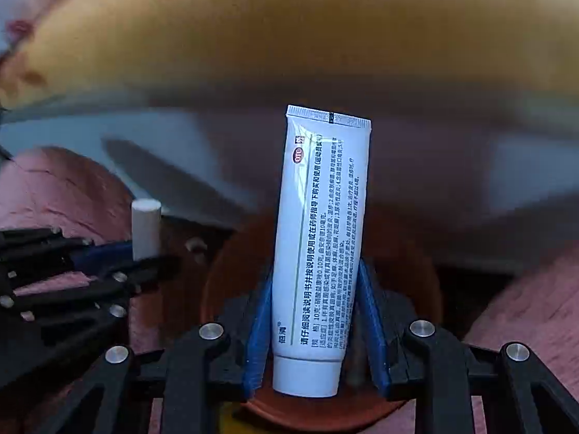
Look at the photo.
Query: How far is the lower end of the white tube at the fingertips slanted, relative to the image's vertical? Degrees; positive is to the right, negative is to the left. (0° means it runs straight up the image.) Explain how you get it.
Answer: Ends: lower (x=304, y=396); upper (x=328, y=109)
Result: -5
